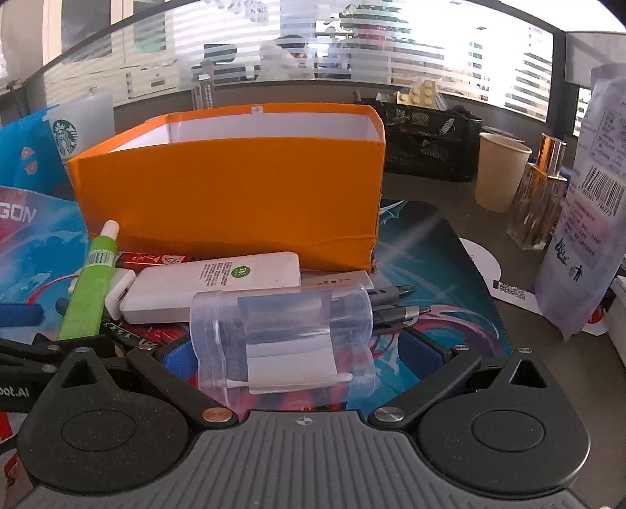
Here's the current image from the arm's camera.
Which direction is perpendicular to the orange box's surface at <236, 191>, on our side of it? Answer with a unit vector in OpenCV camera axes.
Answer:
(-0.13, 0.58, -0.81)
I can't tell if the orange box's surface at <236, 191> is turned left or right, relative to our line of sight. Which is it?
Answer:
Left
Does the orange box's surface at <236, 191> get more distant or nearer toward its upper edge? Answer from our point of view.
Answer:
Nearer
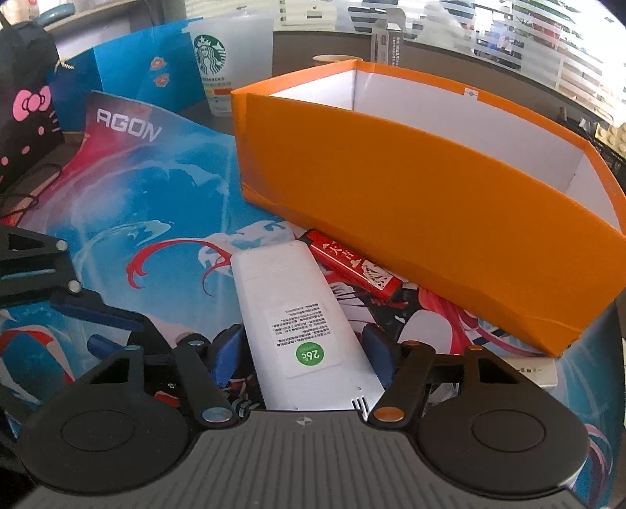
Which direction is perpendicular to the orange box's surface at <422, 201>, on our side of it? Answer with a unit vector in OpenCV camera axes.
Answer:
(-0.58, 0.59, -0.56)
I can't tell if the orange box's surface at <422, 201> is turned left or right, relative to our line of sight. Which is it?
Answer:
Left
